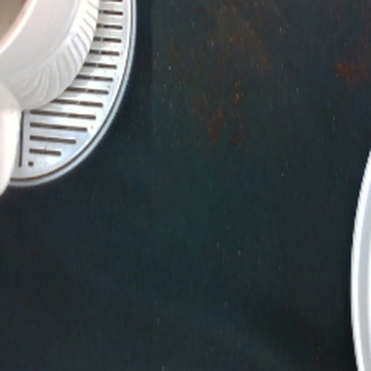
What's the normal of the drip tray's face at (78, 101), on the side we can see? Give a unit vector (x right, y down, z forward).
(0.01, 0.03, -1.00)
